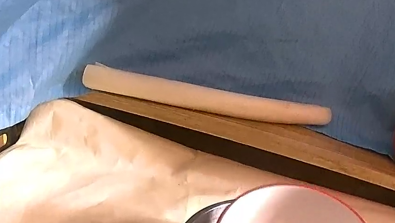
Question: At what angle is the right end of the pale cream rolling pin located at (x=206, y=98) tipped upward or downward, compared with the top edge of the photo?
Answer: 10 degrees downward.

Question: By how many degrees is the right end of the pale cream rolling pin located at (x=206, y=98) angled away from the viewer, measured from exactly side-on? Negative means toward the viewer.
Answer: 6

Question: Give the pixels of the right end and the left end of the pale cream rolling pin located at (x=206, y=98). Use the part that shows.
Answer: (x=329, y=124) and (x=82, y=80)

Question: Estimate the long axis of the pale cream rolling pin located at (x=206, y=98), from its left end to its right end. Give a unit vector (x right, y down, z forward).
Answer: (0.98, 0.17, 0.07)

